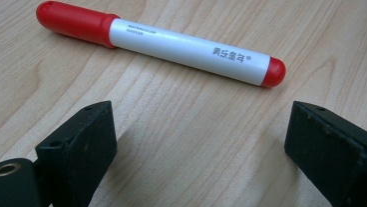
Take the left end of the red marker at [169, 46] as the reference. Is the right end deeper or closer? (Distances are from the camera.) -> closer
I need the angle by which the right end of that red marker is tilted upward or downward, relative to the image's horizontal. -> 15 degrees down
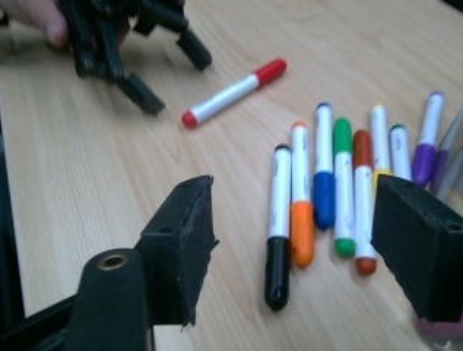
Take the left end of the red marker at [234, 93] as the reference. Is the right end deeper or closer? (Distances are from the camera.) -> deeper
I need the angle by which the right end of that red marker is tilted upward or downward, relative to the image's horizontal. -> 31 degrees up
